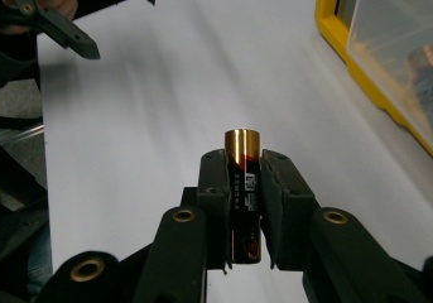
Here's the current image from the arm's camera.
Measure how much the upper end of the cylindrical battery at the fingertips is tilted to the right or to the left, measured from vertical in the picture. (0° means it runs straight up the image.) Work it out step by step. Ends: upper (242,129); lower (246,263)
Result: 2 deg left
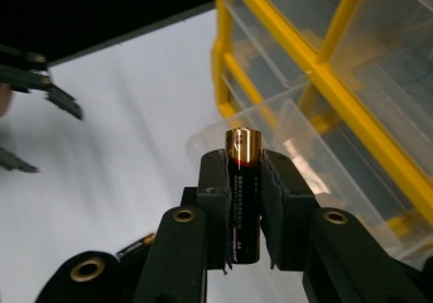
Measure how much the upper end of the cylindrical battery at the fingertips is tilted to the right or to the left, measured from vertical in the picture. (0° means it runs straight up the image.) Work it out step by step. Ends: upper (243,128); lower (245,263)
Result: 1 deg left
